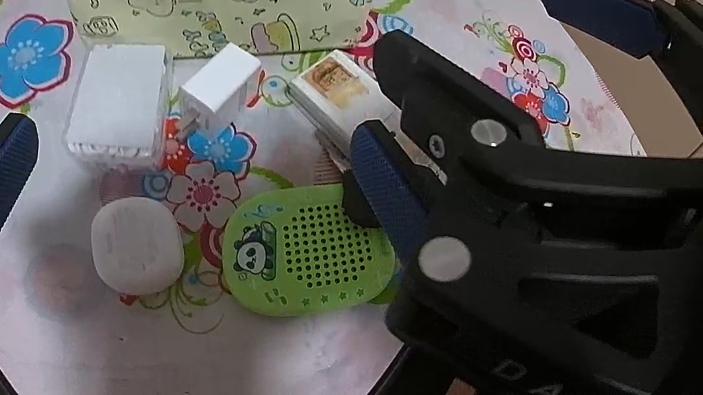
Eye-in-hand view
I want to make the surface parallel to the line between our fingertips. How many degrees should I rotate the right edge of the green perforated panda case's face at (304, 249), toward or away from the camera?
turn it away from the camera by 5 degrees

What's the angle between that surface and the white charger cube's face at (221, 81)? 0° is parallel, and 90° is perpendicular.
4 degrees

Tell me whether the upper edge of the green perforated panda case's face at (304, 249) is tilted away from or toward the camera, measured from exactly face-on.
away

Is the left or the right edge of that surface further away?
right

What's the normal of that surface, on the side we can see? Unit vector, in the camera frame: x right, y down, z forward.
x=0.26, y=-0.37, z=-0.89

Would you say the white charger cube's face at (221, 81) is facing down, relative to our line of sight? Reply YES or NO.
NO

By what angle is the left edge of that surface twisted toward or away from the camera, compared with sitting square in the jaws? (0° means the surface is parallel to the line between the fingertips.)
away by 2 degrees

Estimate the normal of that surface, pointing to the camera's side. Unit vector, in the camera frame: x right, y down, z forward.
x=0.31, y=-0.33, z=-0.89

